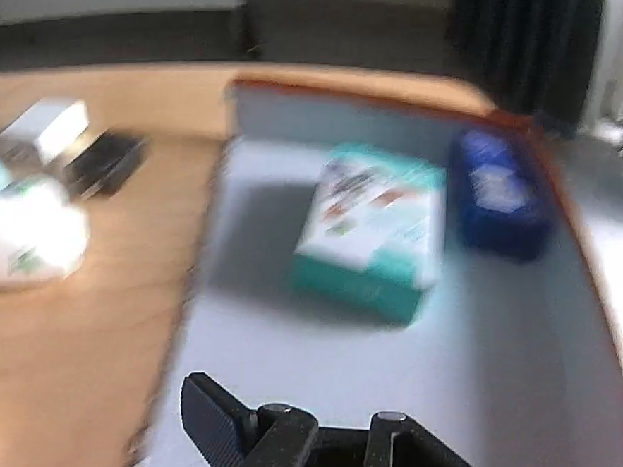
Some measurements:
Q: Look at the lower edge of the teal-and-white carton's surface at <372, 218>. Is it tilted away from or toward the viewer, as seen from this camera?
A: Toward the viewer
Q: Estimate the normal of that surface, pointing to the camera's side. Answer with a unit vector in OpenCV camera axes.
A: x=0.14, y=-0.73, z=-0.67
